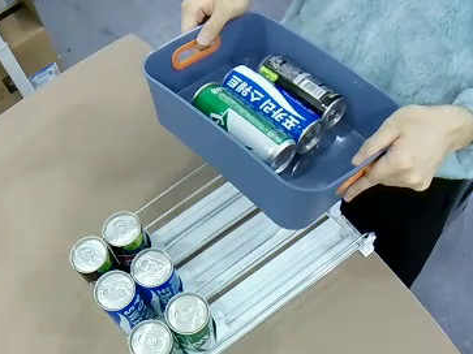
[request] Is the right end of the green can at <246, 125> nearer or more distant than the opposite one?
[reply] Nearer.
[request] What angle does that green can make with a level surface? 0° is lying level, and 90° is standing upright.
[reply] 0 degrees.
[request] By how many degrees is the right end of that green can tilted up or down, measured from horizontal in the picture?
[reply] Down by 39 degrees.
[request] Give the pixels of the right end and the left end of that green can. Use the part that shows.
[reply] <291, 162> and <199, 89>
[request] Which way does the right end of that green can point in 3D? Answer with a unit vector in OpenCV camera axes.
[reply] (0.67, 0.61, -0.42)
